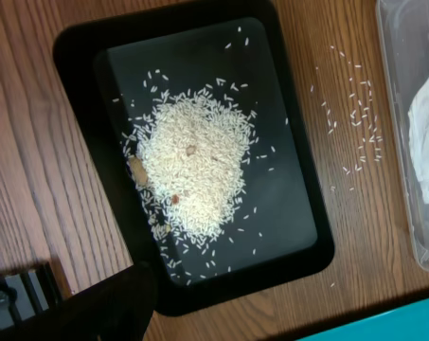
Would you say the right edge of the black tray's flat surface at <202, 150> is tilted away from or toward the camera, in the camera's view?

Toward.

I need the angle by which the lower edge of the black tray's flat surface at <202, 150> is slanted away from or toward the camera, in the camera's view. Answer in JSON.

{"direction": "away", "degrees": 5}

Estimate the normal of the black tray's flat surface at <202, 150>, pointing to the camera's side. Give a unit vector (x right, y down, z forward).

x=-0.11, y=0.15, z=-0.98

